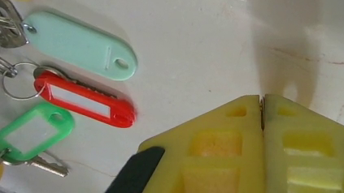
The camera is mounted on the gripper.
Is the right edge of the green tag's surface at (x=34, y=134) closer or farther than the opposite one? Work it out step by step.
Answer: Normal (right, down, forward): (-0.31, 0.66, -0.68)
Result: Closer
